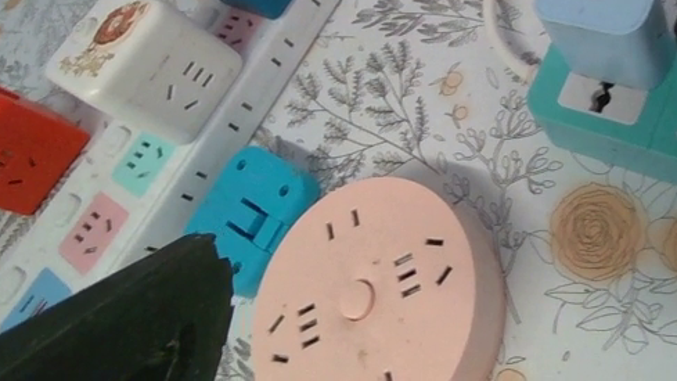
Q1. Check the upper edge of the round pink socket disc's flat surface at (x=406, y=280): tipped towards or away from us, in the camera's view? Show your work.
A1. Normal (right, down, forward): (-0.57, -0.33, -0.75)
Result: away from us

